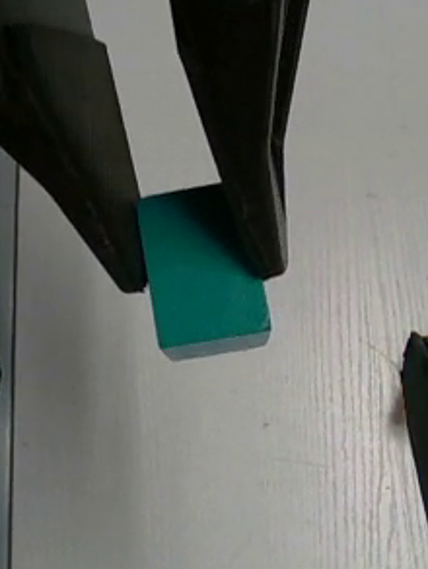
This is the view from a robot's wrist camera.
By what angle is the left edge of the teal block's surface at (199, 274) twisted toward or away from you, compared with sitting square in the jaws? away by 2 deg
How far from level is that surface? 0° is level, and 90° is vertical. 10 deg
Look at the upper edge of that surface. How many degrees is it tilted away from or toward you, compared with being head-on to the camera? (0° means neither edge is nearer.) away by 4 deg
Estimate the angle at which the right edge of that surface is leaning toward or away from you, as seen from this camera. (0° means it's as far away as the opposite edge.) toward by 4 deg
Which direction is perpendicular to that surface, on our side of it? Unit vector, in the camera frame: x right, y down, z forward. x=-0.05, y=-0.06, z=-1.00
